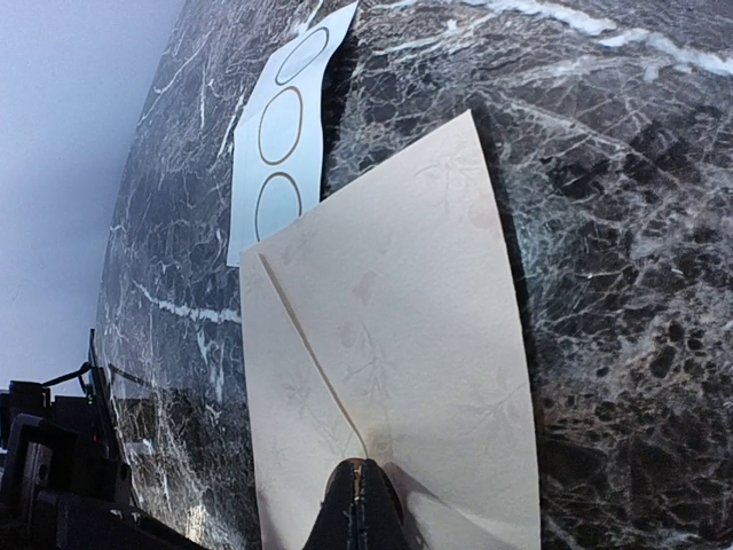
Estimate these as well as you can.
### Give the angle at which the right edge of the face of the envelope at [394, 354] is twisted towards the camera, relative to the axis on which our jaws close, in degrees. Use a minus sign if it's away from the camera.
45

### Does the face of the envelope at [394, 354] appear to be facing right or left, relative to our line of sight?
Left.

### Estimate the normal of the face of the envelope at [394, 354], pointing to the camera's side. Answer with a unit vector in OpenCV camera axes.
(-0.70, -0.13, -0.71)

